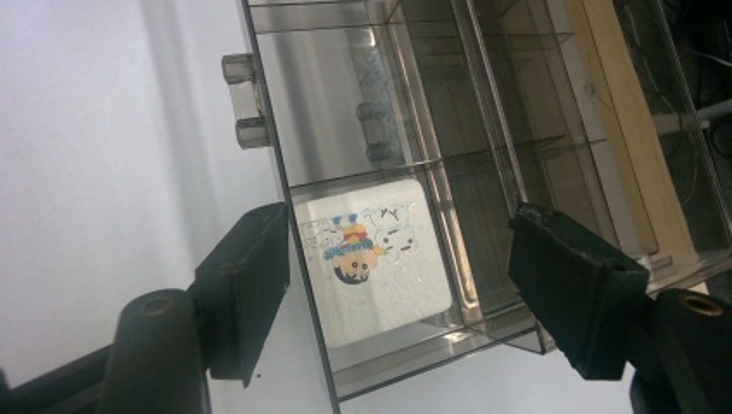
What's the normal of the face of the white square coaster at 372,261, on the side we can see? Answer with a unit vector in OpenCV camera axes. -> x=0.26, y=-0.13, z=-0.96
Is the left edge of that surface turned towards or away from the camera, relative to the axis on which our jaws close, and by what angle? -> 14° towards the camera
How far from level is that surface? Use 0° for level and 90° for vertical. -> 4°
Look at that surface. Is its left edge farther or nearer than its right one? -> Nearer
